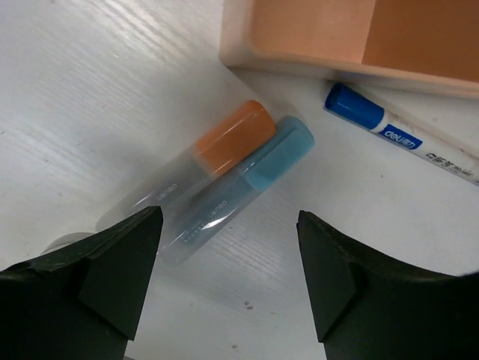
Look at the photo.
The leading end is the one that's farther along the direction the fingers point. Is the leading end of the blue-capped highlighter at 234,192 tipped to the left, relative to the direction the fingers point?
Nope
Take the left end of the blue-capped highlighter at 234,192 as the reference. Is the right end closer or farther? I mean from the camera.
Closer
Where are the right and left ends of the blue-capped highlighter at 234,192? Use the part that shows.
308,128 and 160,257
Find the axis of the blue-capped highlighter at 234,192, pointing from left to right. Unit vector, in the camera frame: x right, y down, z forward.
[0.74, -0.65, -0.20]
